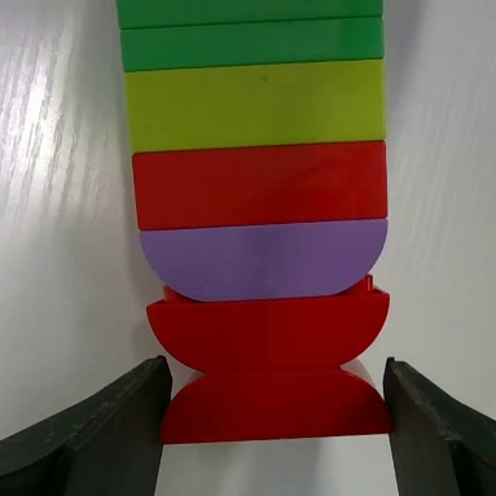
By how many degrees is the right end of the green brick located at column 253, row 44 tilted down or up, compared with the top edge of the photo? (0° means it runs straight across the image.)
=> 2° up.
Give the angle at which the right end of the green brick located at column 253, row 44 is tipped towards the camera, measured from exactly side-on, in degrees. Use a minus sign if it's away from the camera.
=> 2
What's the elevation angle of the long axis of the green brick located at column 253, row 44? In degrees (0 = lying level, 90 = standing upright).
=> 22°.
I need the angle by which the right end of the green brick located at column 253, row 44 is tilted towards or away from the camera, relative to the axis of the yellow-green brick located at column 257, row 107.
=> 0°.
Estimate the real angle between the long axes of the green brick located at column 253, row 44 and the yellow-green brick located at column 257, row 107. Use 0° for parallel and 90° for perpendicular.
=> 1°.
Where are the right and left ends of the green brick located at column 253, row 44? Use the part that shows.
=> column 383, row 39 and column 121, row 50
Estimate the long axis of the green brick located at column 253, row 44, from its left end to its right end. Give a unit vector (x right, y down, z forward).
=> (1.00, -0.05, -0.07)
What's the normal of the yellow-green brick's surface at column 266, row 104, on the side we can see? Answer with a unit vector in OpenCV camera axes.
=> (-0.07, 0.05, -1.00)
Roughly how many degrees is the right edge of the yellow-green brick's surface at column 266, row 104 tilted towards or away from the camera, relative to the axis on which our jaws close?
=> 2° away from the camera.
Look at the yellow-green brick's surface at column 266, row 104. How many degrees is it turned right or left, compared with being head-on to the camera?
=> 2° left.
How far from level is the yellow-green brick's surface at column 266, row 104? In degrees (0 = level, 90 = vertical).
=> 22°.
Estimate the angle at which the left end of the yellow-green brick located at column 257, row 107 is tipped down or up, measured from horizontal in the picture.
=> 2° down.
